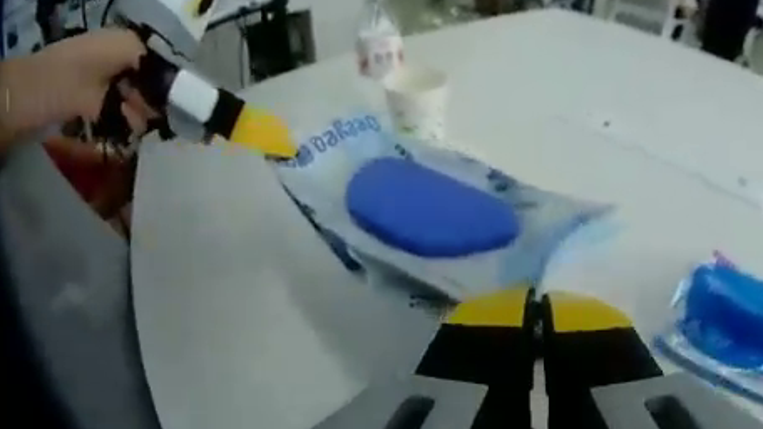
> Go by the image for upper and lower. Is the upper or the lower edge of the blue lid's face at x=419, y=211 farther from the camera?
the upper edge
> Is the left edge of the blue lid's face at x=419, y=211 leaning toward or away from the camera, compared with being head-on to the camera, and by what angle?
away from the camera by 11 degrees
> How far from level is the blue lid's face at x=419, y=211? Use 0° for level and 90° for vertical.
3 degrees
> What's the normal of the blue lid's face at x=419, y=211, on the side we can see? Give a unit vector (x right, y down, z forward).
(-0.20, -0.68, -0.70)
